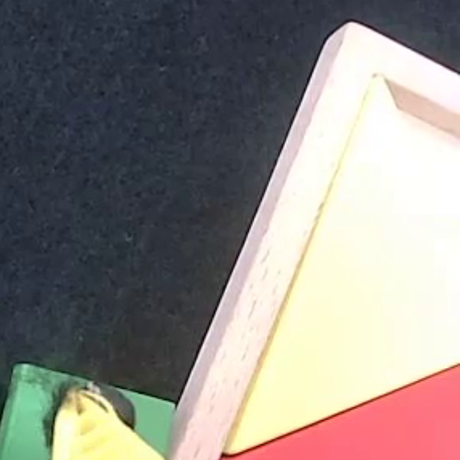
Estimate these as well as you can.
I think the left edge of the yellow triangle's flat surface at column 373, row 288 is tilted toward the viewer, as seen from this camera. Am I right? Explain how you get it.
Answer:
Normal (right, down, forward): [0.43, -0.23, -0.87]
Result: yes
